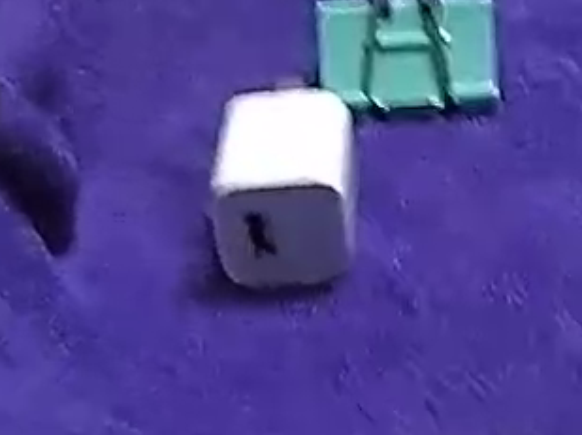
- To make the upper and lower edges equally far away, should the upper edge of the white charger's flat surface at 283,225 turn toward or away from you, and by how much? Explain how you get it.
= Normal (right, down, forward): [-0.08, 0.60, -0.80]
Result: Turn it away from me by 37°
